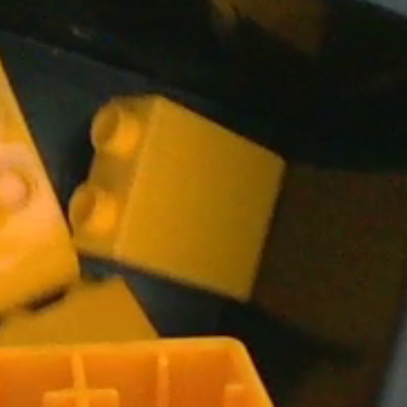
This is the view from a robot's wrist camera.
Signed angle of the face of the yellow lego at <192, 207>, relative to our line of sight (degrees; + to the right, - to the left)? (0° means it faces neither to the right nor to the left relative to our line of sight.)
40
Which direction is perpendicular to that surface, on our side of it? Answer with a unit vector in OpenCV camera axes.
(0.65, 0.09, -0.76)
